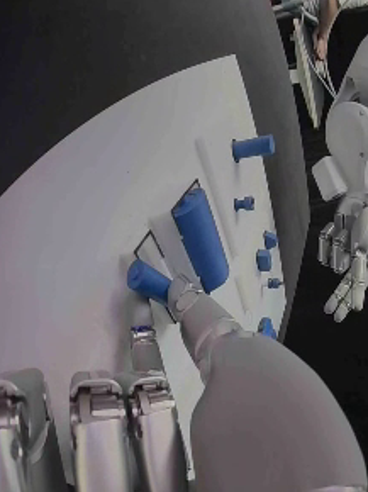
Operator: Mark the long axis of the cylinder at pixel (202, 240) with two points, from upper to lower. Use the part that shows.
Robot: (185, 193) and (218, 287)
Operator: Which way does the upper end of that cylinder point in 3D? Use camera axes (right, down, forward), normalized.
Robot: [-0.41, -0.81, -0.42]
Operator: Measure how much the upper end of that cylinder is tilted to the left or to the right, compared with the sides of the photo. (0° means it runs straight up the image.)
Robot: Left by 20 degrees.
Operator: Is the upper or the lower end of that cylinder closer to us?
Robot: Upper.
